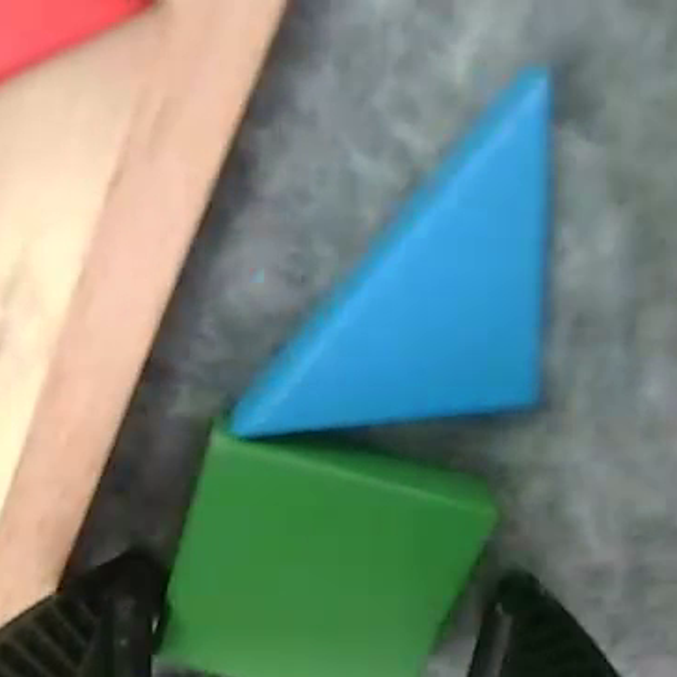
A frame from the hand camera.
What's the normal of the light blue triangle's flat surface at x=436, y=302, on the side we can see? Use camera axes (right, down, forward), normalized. x=0.11, y=0.34, z=-0.93
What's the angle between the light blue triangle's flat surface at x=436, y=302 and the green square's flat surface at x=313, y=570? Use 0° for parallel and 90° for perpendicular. 1°
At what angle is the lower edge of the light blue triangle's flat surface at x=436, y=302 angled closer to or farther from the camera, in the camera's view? farther from the camera by 18°
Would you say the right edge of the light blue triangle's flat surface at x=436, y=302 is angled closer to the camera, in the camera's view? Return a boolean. false
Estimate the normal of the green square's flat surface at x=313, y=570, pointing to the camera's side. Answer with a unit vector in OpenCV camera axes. x=0.08, y=0.34, z=-0.94
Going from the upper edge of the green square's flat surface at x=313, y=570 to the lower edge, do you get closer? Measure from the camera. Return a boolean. false
